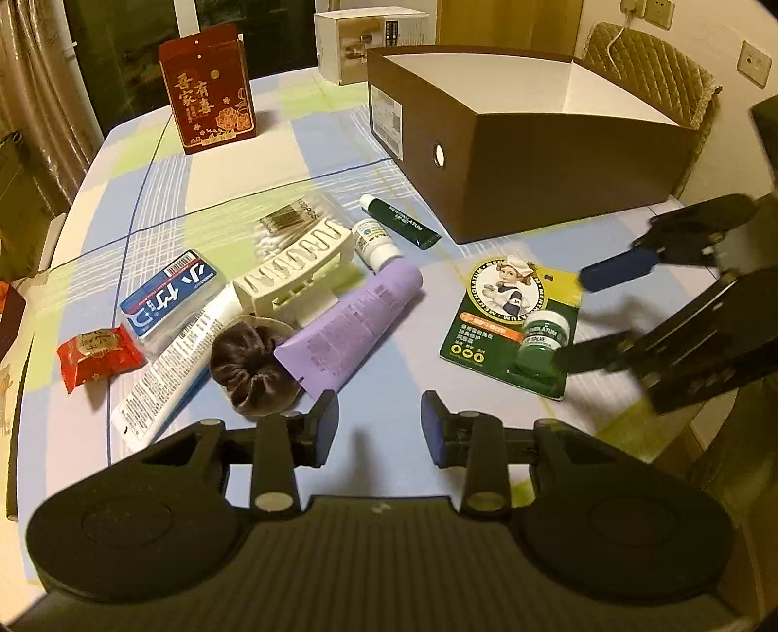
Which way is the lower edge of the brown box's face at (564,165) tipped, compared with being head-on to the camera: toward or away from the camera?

Away from the camera.

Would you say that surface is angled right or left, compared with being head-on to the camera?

Right.

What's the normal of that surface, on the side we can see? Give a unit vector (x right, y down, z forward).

(0.33, 0.76, -0.56)

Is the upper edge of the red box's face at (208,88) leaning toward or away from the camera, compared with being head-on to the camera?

Toward the camera.

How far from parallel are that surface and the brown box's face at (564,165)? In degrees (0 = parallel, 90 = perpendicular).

2 degrees.

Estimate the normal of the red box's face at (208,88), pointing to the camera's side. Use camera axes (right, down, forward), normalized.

(0.30, 0.77, -0.57)

